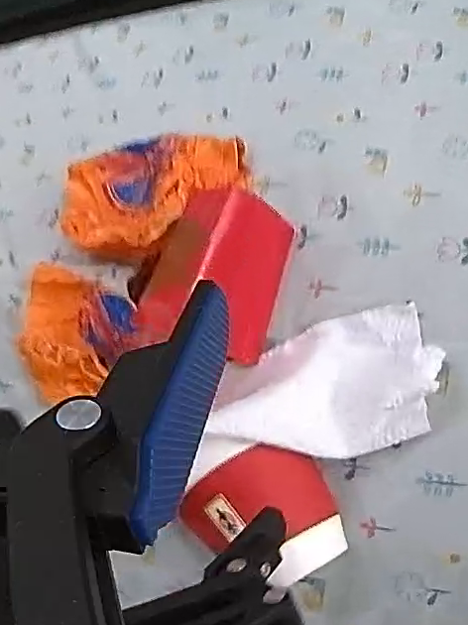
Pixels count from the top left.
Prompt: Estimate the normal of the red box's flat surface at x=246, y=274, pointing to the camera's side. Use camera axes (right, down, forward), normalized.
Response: x=0.70, y=0.07, z=-0.71

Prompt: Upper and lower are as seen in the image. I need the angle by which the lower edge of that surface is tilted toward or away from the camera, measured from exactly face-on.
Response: 2° away

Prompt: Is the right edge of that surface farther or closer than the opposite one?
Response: farther

